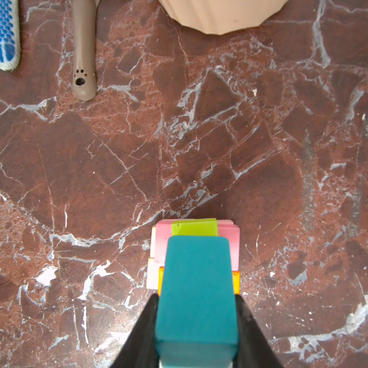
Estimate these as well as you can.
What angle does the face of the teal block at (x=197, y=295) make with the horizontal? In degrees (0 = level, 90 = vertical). 47 degrees
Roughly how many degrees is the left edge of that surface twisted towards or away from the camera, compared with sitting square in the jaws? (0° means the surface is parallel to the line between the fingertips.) towards by 1 degree
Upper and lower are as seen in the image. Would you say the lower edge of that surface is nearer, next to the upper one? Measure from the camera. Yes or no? yes
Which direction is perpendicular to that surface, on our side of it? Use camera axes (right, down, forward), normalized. (-0.01, -0.75, -0.66)
